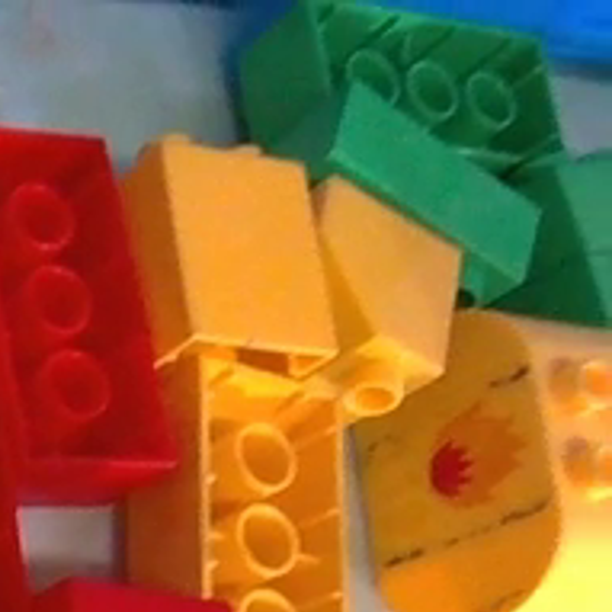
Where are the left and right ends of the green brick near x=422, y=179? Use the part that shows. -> x=305, y=101 and x=544, y=261
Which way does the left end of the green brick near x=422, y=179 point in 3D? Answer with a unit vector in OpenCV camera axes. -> x=-0.73, y=-0.54, z=-0.42
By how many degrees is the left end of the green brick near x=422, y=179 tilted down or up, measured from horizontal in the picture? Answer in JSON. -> {"direction": "up", "degrees": 34}
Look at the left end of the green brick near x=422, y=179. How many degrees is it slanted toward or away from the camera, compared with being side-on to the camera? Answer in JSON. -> {"direction": "toward", "degrees": 25}
